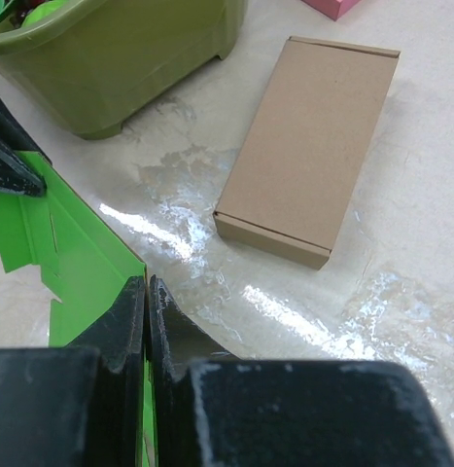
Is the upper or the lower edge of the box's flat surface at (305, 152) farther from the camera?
upper
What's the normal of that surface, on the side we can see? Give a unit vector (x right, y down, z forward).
(-0.05, -0.29, -0.95)
